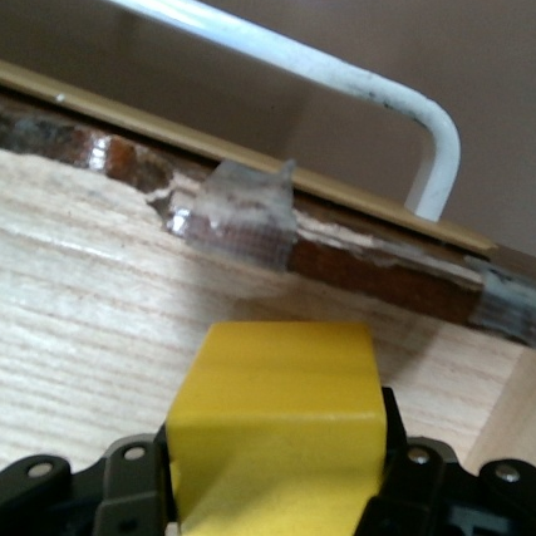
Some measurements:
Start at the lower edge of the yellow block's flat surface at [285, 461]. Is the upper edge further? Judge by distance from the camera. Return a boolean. False
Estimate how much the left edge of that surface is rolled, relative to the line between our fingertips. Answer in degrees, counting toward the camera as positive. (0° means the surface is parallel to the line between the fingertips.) 2
